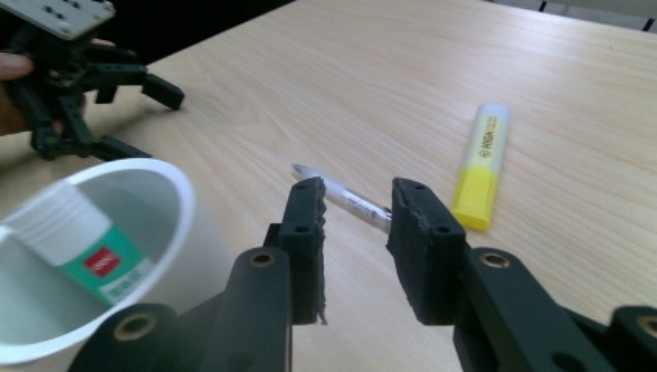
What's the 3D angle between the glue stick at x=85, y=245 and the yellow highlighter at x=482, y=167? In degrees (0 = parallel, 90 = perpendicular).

85°

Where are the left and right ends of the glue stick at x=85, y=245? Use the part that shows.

x=29, y=198 and x=134, y=287

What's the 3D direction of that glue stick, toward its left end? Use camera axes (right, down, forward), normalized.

[-0.54, -0.76, -0.37]

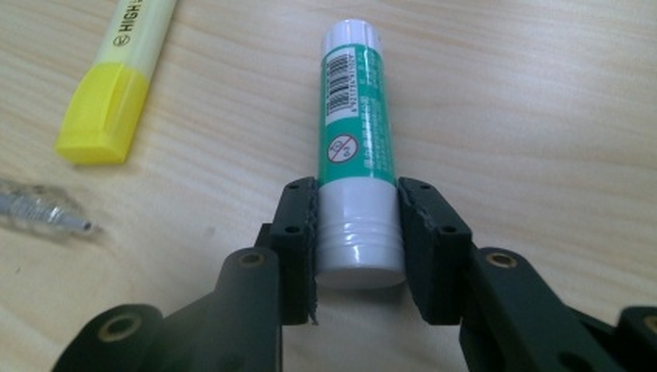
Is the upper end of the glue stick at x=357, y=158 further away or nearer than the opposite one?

further away

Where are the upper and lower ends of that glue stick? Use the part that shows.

x=351, y=20 and x=362, y=289

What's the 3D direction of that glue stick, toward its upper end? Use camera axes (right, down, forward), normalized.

[0.00, -0.91, 0.42]

